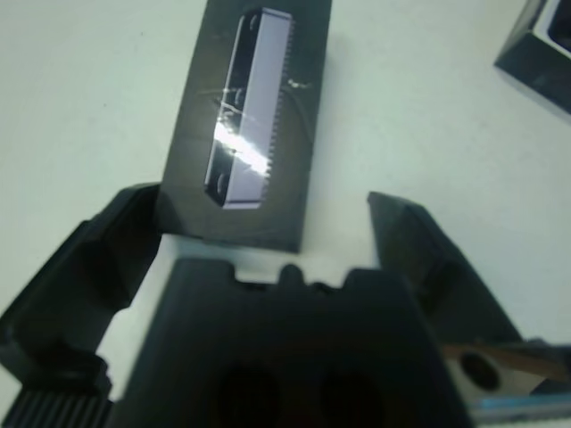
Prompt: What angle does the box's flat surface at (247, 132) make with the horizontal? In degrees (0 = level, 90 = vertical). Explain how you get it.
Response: Normal (right, down, forward): (0.03, -0.23, -0.97)
Up: (0.04, -0.20, -0.98)
Result: 2 deg

